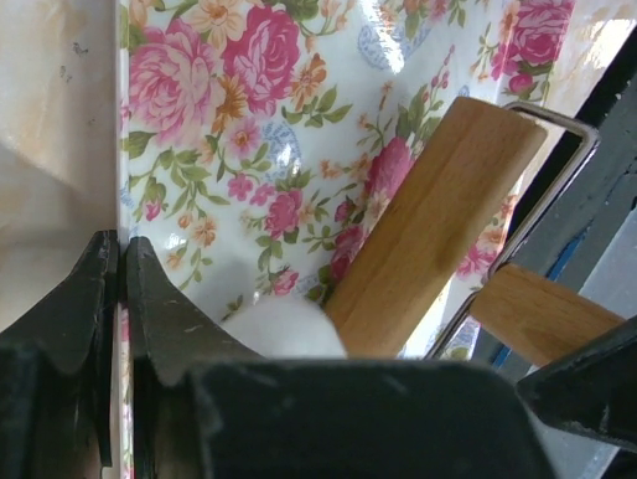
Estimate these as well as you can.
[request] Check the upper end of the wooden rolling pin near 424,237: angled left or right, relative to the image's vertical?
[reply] Right
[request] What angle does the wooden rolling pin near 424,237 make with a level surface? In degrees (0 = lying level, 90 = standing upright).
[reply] 6°
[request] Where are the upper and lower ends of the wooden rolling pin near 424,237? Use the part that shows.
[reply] 506,109 and 348,354
